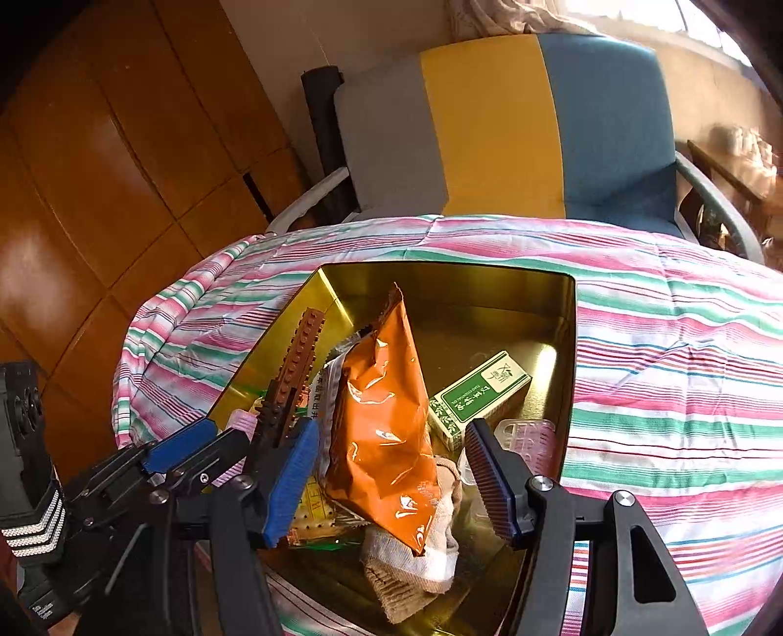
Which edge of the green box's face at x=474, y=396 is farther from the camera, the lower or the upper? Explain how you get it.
Normal (right, down, forward): (-0.21, -0.67, -0.72)
Result: upper
